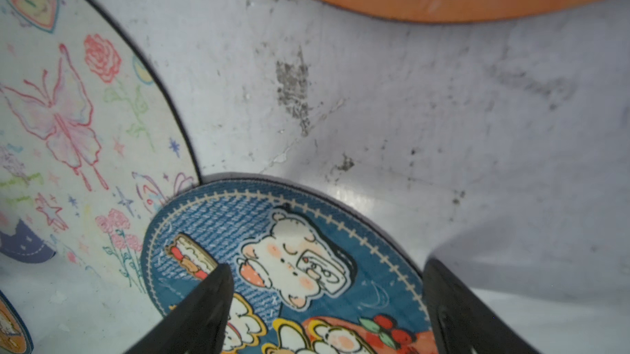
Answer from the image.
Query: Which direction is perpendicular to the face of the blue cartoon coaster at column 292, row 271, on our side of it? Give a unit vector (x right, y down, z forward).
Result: x=-0.30, y=0.46, z=-0.84
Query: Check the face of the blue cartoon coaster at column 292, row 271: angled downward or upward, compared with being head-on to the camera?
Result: Down
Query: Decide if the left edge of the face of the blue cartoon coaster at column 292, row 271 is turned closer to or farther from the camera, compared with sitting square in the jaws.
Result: Farther
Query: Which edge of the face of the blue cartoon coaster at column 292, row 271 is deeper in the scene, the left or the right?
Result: Left
